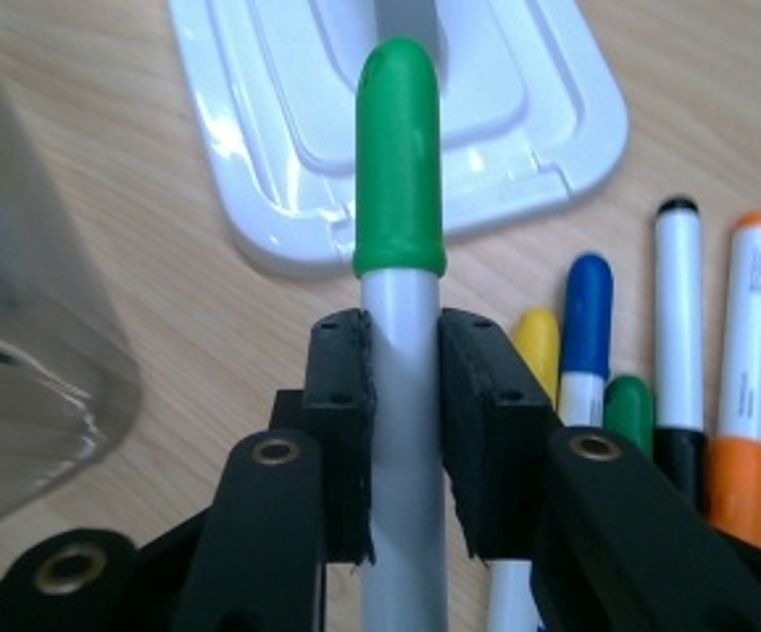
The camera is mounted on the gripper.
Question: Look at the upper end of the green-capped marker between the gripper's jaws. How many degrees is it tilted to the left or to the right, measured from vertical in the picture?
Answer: left by 1 degree

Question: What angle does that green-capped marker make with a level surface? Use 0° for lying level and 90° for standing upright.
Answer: 7 degrees

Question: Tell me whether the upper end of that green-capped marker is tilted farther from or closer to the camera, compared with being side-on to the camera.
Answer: farther

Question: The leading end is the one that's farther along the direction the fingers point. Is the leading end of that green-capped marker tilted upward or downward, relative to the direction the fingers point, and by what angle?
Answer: up by 61 degrees

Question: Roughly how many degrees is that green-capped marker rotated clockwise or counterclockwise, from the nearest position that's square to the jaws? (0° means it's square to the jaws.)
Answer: 0 degrees

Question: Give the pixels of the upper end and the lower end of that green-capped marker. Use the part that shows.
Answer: (x=397, y=38) and (x=402, y=276)

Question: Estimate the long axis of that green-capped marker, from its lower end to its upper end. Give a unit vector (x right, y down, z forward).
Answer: (-0.01, -0.98, 0.19)

